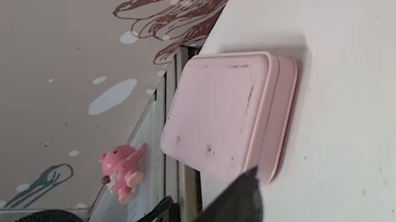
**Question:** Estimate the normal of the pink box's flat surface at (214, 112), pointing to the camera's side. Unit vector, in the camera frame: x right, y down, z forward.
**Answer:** [-0.93, -0.19, -0.31]

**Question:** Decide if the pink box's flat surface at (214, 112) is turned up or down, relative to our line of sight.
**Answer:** Up.

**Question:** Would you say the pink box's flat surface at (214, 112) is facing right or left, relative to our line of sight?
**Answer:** Left.

